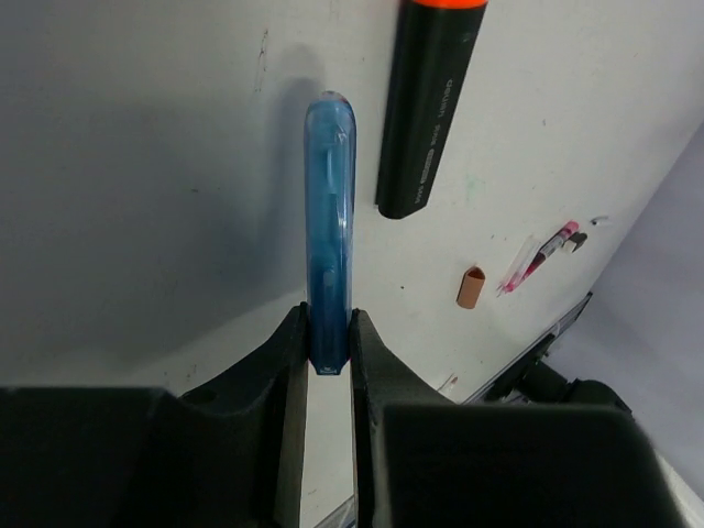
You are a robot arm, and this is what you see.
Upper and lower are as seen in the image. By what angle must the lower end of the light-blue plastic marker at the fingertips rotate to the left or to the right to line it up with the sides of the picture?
Turn it 1° right
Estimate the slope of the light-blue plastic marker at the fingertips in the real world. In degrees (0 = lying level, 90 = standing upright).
12°
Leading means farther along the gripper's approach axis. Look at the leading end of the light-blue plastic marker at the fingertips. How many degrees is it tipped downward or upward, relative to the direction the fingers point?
67° up
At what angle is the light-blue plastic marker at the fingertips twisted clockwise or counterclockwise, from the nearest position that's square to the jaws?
2° CW
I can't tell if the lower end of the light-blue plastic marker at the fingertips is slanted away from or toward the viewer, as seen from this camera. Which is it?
Away
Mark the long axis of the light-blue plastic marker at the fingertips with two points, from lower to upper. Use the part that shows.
(326, 374) and (334, 92)
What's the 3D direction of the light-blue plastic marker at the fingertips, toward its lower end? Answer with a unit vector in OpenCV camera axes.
x=-0.05, y=0.89, z=0.46
